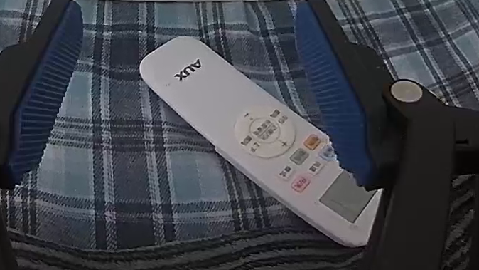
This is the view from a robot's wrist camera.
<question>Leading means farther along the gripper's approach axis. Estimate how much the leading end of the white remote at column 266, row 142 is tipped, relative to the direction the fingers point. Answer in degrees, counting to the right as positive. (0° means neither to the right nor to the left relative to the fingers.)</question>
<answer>-41</answer>
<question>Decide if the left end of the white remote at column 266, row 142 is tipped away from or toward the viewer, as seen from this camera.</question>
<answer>away</answer>
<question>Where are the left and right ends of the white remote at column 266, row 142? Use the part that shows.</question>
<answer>column 161, row 41 and column 376, row 232</answer>
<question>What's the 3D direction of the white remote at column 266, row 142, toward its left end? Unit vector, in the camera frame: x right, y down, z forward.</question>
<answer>(-0.69, -0.68, 0.24)</answer>
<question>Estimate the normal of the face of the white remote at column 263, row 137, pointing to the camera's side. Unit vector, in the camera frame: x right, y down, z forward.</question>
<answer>(0.13, -0.44, -0.89)</answer>
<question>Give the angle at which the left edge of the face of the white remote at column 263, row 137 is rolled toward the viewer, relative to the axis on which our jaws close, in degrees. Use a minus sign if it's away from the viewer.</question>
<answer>2</answer>
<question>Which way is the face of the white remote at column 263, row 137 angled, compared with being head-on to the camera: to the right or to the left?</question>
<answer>right</answer>
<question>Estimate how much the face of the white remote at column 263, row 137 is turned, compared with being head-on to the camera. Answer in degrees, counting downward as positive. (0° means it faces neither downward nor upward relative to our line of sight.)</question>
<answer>-26</answer>
